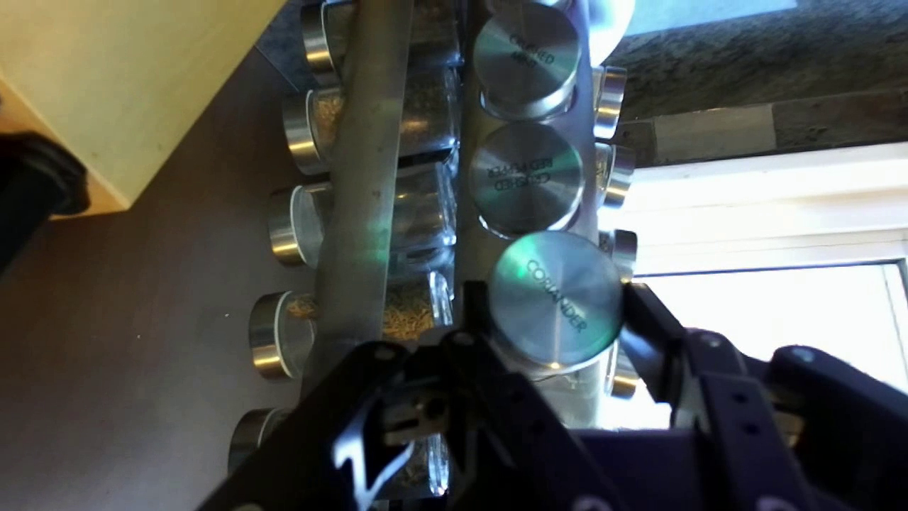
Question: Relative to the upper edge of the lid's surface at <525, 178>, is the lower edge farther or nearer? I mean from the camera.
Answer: Nearer.

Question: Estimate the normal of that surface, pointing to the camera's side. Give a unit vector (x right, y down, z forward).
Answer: [-0.14, -0.17, -0.98]

